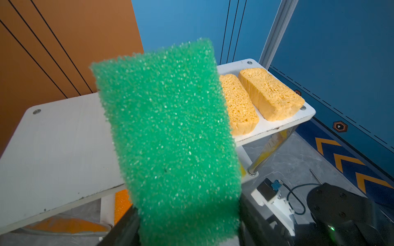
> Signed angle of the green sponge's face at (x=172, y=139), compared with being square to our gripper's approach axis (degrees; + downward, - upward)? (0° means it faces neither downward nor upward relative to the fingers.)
-28
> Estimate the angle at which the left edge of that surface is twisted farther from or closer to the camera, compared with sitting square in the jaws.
9 deg closer.
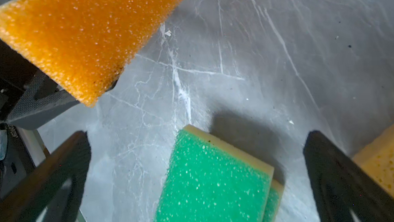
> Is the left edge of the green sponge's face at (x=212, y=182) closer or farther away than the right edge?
Farther away.
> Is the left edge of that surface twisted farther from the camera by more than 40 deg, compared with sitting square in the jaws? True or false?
False.
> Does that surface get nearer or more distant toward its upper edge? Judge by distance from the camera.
Nearer.
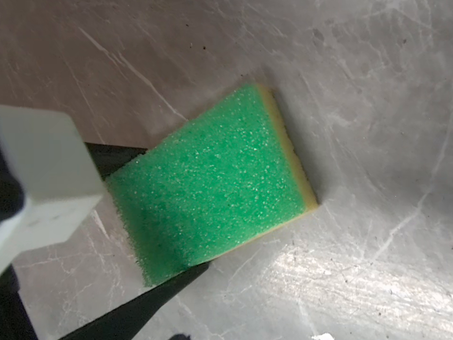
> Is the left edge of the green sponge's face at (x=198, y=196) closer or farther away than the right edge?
Farther away.
